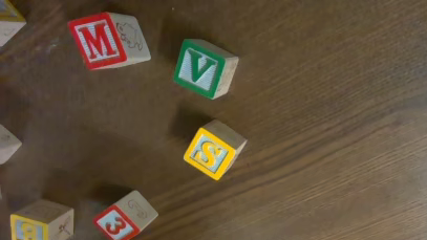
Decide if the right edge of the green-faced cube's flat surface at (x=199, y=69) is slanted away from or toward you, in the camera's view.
toward me

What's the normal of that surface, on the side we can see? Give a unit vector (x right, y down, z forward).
[-0.36, 0.22, -0.91]

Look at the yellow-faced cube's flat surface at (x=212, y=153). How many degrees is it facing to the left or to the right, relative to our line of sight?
to the left by 22°

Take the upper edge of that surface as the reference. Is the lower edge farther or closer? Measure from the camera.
farther

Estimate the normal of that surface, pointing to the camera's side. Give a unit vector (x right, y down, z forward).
[-0.35, 0.20, -0.91]

